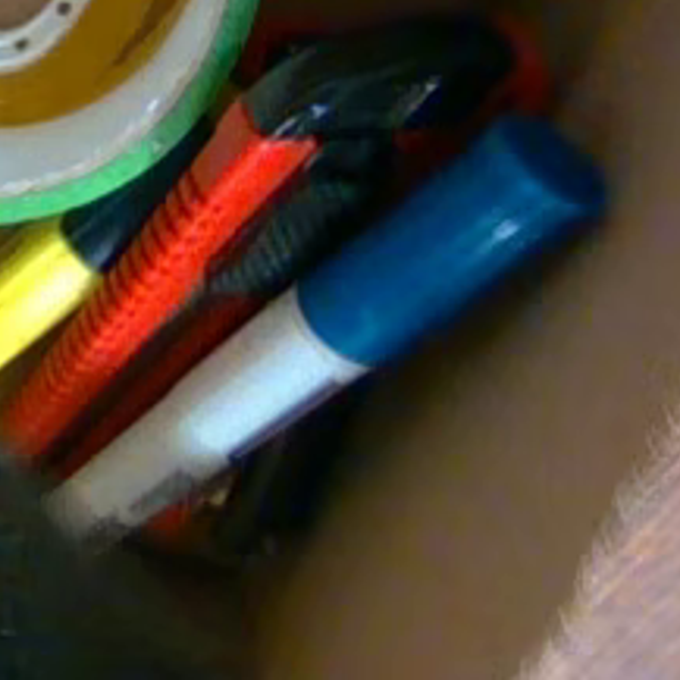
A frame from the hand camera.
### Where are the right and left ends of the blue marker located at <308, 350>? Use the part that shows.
<576, 149> and <66, 529>

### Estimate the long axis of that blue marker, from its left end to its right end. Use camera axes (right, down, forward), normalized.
(0.61, -0.49, -0.63)

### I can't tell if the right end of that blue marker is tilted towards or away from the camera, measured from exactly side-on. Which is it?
towards

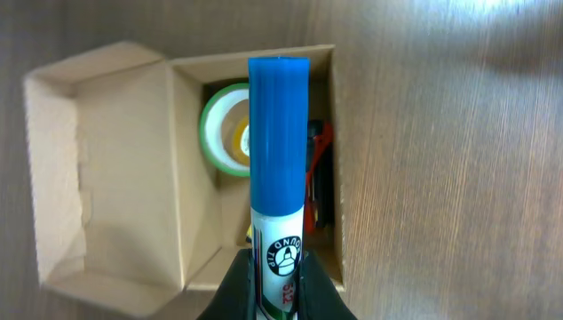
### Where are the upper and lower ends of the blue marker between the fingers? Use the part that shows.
<281, 57> and <276, 318>

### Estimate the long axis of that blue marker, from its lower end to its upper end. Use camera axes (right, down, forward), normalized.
(0.02, -0.98, -0.22)

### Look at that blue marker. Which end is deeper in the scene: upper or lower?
lower

